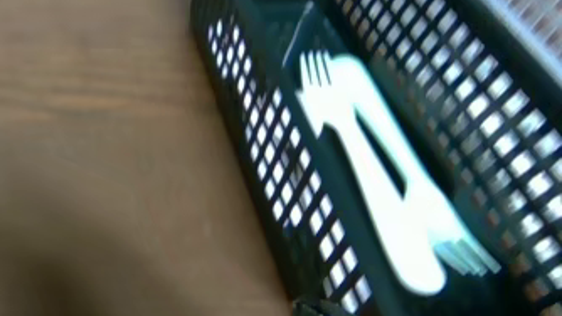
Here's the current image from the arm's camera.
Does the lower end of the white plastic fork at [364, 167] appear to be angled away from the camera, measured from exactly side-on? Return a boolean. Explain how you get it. Ends: lower [436, 293]; upper [299, 55]
Axis, upper to lower (right, down, forward): x=0.34, y=0.80, z=-0.50
Result: False
